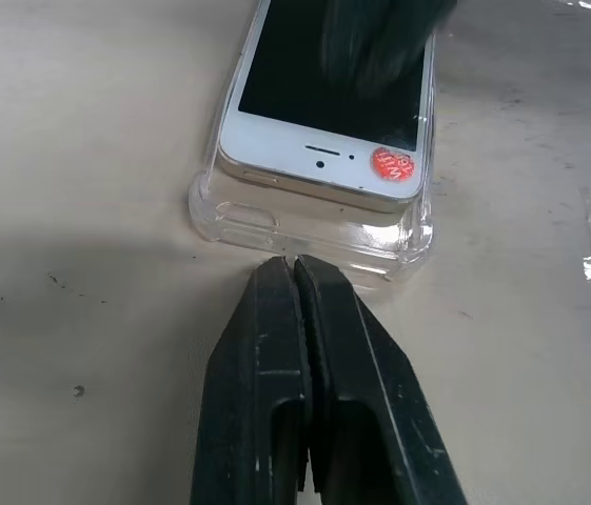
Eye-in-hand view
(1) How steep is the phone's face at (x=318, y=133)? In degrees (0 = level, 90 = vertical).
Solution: 4°
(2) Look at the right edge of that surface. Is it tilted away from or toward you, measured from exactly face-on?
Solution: Away
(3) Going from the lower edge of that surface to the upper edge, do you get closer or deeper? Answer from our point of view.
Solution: Deeper
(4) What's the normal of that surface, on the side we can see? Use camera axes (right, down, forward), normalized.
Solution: (0.17, -0.40, -0.90)
